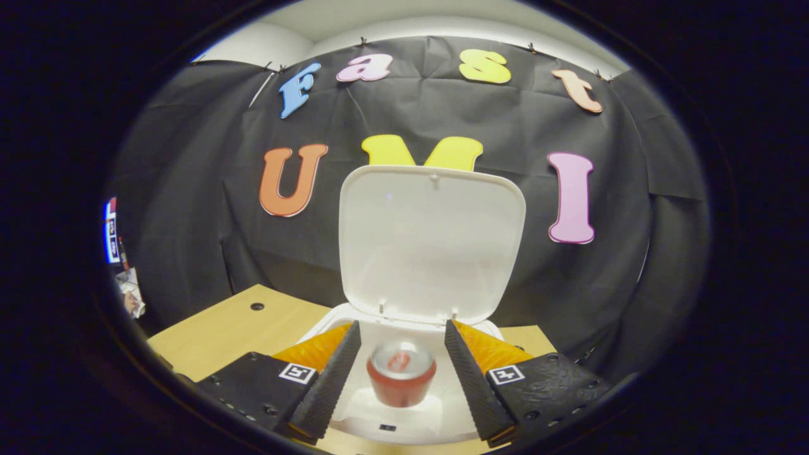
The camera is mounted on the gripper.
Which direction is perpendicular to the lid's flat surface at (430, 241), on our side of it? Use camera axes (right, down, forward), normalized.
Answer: (-0.19, 0.21, -0.96)
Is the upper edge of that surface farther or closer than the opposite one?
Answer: closer
